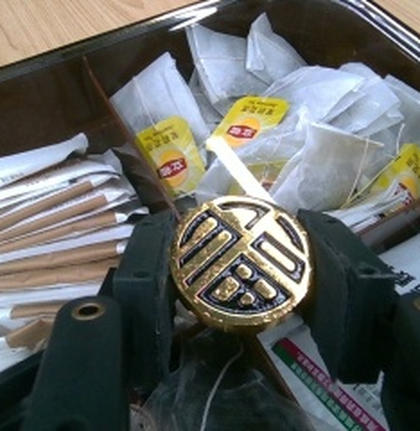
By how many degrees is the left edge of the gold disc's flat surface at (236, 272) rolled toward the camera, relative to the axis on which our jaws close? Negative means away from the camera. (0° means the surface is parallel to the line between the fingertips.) -4
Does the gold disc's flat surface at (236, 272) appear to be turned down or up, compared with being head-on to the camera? Up
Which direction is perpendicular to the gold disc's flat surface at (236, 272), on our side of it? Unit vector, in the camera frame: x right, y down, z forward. [-0.04, -0.55, -0.83]
